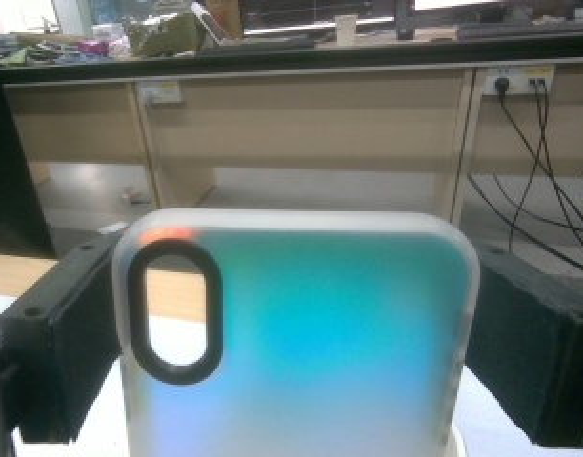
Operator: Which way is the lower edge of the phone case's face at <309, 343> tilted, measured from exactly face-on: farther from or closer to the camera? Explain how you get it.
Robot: Normal (right, down, forward): x=0.11, y=0.33, z=-0.94
Result: Farther from the camera
